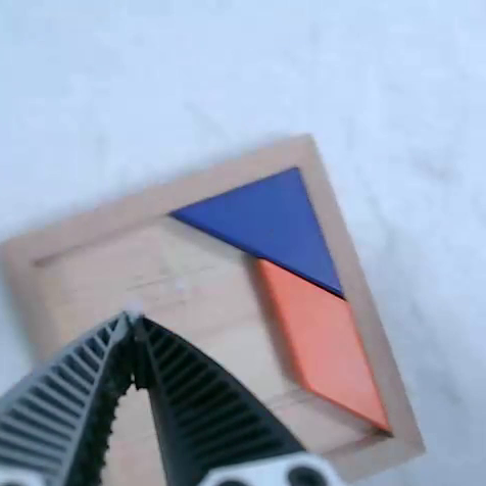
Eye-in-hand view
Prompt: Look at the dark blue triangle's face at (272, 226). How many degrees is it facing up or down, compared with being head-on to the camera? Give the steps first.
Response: Normal (right, down, forward): x=0.25, y=-0.04, z=-0.97
Result: Up by 4 degrees

